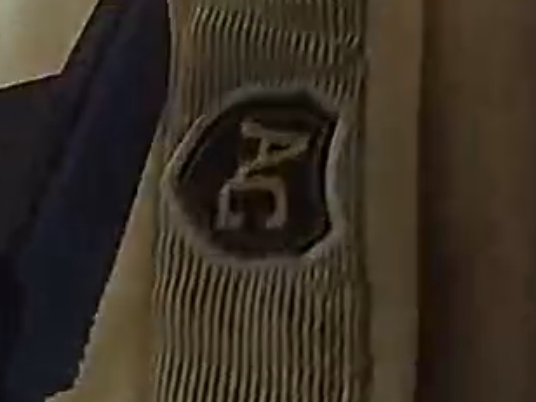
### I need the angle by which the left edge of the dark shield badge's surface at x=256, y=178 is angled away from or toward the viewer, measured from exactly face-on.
away by 34°

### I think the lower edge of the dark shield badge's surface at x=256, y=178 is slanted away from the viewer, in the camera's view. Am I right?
no

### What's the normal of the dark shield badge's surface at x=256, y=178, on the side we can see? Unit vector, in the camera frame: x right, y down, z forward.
(-0.53, -0.17, -0.83)

